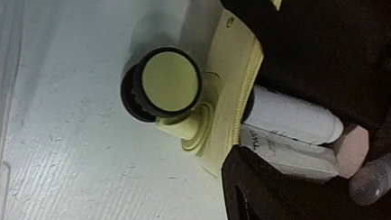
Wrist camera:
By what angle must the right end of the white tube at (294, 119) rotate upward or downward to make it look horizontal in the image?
turn it up by 18 degrees

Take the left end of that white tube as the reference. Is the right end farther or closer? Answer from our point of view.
farther

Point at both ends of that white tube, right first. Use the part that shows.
(341, 134) and (248, 104)

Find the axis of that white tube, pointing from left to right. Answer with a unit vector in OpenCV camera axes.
[0.83, 0.27, 0.49]

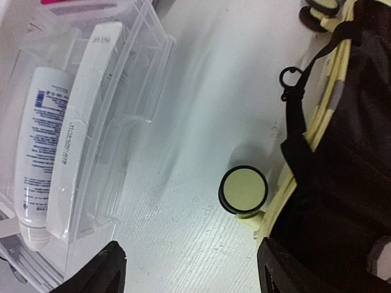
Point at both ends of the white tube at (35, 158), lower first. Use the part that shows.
(30, 250) and (58, 69)

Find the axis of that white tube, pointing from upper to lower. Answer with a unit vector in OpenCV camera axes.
[-0.23, 0.97, -0.03]

